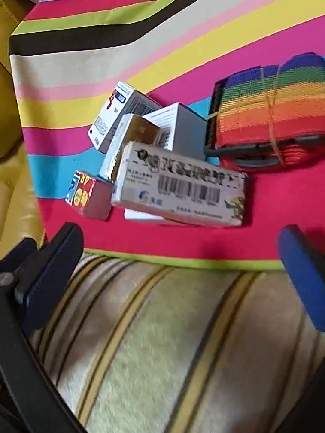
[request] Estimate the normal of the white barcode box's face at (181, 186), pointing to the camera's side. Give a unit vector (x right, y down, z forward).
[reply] (0.32, -0.02, -0.95)
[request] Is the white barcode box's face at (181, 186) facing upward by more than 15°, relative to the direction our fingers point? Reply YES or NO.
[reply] YES
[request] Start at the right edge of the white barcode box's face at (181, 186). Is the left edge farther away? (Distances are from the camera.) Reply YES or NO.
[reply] NO
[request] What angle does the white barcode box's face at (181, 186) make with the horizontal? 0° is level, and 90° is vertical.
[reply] 65°
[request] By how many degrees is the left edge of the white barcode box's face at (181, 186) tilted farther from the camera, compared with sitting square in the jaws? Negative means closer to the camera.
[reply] -23
